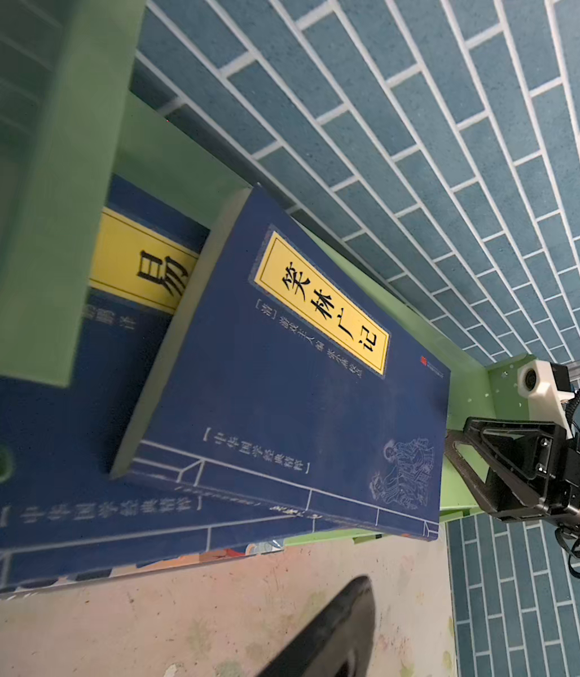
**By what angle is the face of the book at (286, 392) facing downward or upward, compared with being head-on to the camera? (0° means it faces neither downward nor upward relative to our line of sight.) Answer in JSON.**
{"direction": "up", "degrees": 13}

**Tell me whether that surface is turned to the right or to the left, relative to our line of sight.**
right

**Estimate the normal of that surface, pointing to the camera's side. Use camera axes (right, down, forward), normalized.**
(0.68, -0.23, -0.70)

